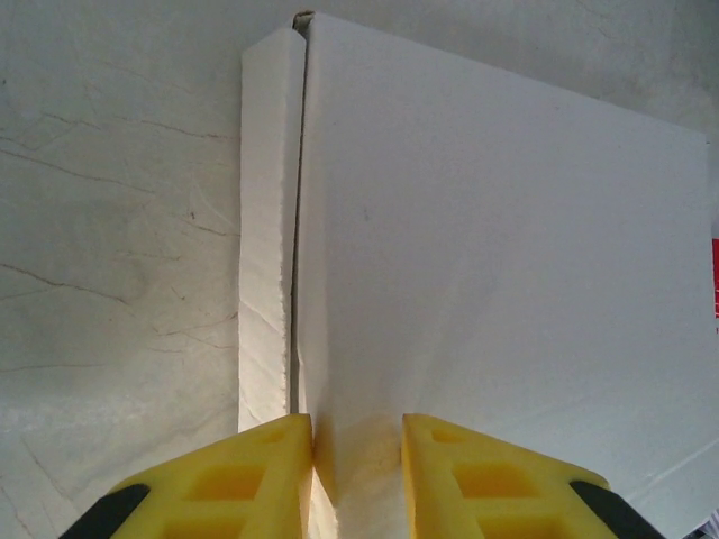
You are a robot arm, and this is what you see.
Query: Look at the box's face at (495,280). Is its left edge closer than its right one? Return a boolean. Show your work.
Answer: Normal (right, down, forward): x=0.55, y=0.02, z=-0.83
Result: True
